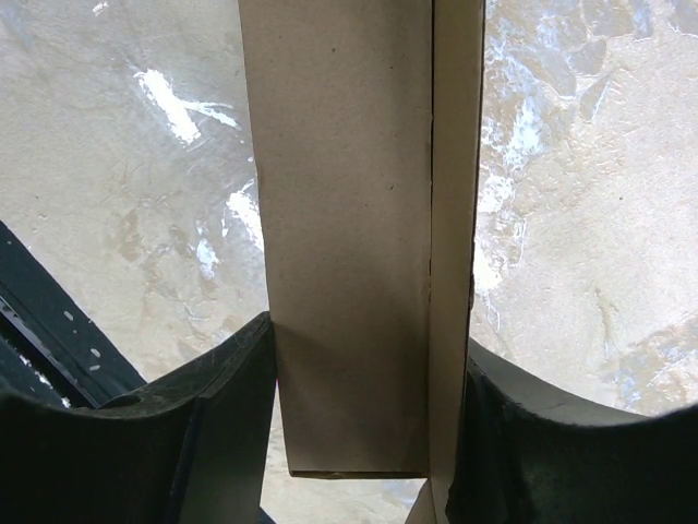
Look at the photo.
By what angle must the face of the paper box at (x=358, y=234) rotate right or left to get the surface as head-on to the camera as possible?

turn it right by 4 deg

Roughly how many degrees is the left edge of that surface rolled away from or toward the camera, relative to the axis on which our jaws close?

away by 4 deg

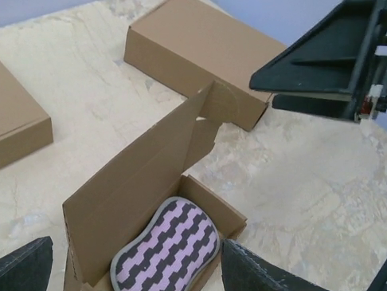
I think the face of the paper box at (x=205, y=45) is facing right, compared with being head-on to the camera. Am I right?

yes

